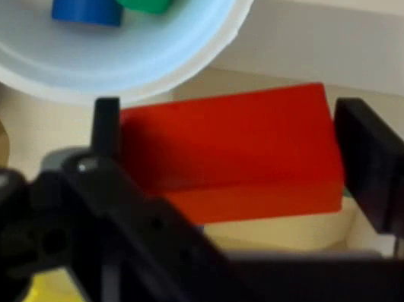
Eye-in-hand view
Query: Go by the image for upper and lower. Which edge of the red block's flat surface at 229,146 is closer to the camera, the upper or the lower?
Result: The lower edge
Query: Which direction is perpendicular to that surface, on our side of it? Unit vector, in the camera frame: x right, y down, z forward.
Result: (-0.06, -0.43, -0.90)
